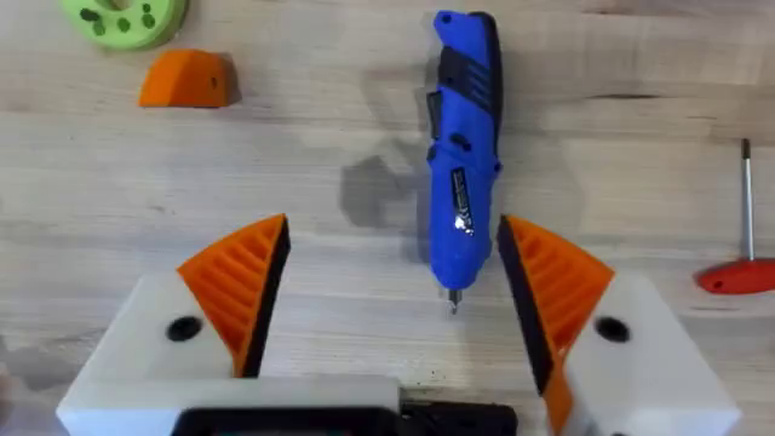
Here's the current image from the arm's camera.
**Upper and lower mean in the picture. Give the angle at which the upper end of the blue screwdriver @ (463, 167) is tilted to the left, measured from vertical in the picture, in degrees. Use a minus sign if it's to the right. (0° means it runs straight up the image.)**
-4

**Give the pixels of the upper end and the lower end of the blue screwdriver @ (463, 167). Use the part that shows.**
(474, 11) and (452, 312)

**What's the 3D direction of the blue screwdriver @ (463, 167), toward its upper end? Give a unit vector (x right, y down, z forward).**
(0.04, -0.98, -0.20)

